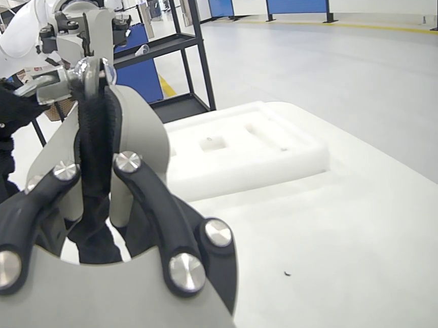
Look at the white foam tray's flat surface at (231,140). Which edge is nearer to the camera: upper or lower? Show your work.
Normal (right, down, forward): (-0.10, -0.80, -0.60)
Result: The lower edge

